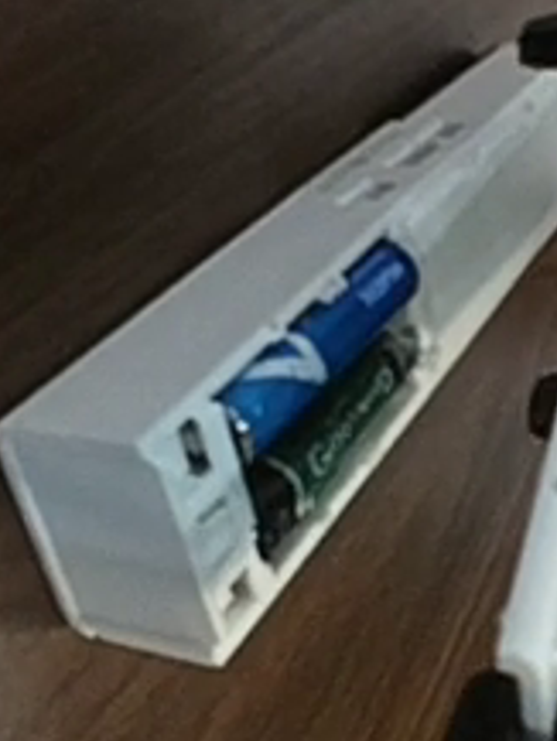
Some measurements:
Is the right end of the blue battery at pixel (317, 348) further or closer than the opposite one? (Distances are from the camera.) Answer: further
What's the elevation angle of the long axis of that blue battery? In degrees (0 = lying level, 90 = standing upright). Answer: 1°
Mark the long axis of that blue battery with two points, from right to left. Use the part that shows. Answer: (411, 257) and (224, 440)
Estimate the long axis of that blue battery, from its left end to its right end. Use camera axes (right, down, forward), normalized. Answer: (0.51, -0.49, 0.71)
